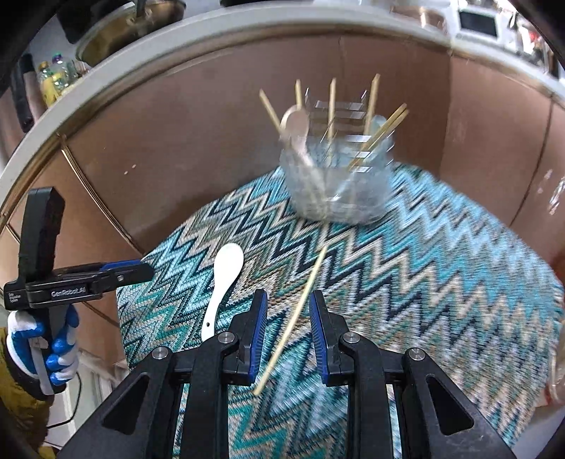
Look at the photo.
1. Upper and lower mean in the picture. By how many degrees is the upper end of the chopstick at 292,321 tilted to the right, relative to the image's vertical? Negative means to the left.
25
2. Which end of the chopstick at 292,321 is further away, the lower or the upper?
upper
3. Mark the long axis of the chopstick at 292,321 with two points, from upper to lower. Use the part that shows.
326,244 and 255,395
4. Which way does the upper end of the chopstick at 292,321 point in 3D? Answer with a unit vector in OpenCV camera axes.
(0.42, -0.71, 0.56)
